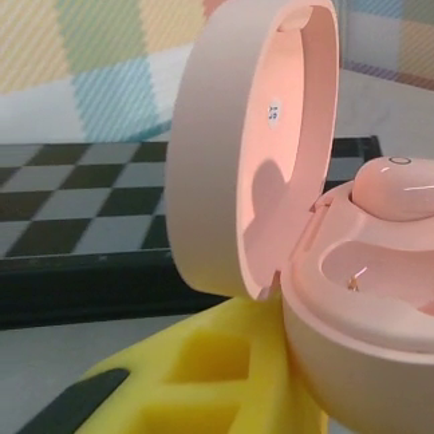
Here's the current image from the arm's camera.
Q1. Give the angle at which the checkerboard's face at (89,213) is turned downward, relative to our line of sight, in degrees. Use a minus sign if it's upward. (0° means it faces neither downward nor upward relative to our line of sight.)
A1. -58

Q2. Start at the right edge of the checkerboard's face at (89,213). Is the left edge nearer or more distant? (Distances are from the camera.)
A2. More distant.

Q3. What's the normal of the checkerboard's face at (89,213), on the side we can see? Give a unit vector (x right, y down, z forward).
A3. (-0.11, -0.82, -0.56)

